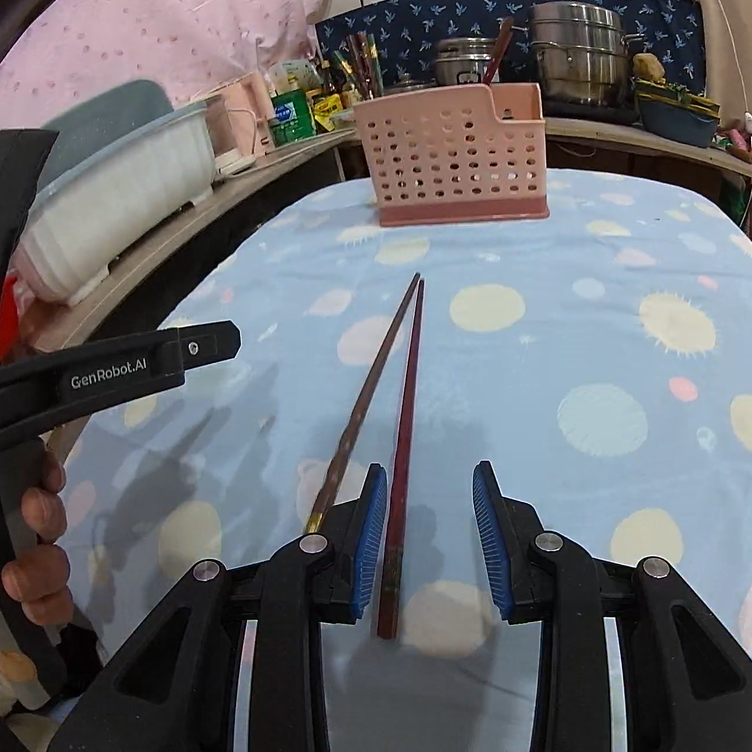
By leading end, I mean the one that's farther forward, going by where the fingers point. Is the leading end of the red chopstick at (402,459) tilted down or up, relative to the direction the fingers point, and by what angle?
34° up
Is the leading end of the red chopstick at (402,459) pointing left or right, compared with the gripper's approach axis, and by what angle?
3° right
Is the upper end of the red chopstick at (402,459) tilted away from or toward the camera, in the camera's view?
Away from the camera
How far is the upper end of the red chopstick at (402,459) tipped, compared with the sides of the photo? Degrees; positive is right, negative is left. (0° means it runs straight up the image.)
6
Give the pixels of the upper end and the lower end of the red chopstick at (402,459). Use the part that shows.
(421,278) and (386,639)
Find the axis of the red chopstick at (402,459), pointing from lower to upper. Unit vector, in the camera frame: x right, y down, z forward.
(0.14, -0.74, 0.66)
